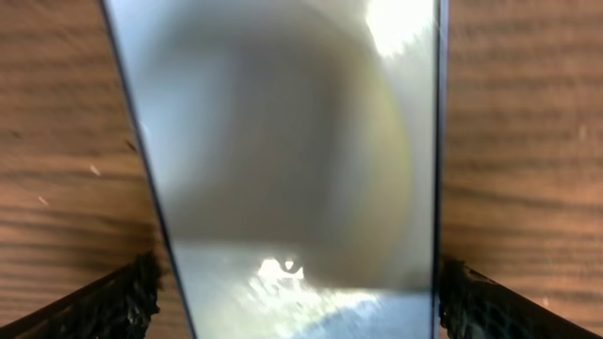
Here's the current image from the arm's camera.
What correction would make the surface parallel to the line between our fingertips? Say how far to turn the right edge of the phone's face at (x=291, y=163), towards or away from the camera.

0°

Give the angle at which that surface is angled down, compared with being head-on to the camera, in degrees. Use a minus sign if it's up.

15

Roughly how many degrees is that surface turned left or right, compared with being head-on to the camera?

2° left

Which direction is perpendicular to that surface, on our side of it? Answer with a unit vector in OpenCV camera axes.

x=0.00, y=0.28, z=-0.96

